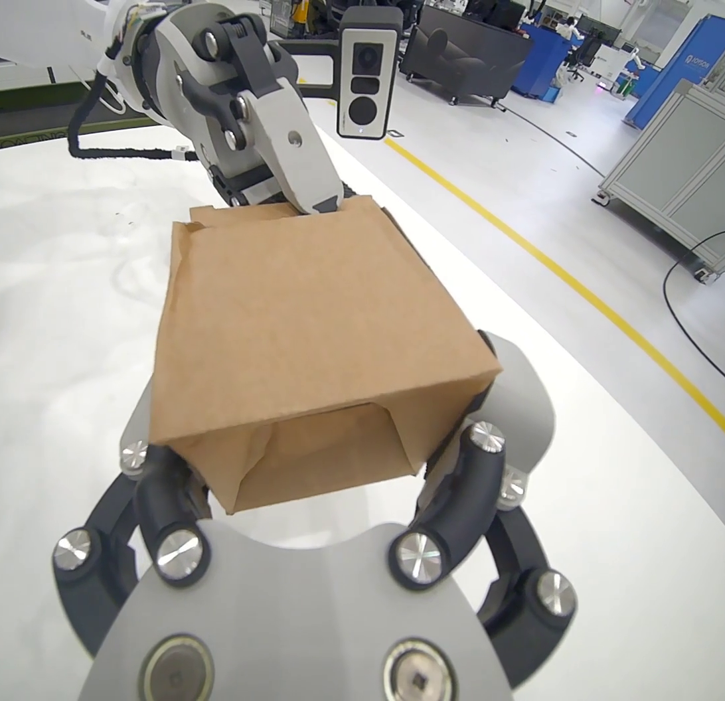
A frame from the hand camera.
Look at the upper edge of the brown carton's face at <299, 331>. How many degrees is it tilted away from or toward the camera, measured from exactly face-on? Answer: Away from the camera by 41°
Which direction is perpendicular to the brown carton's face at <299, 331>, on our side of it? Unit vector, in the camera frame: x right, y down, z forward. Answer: x=0.09, y=-0.60, z=-0.79
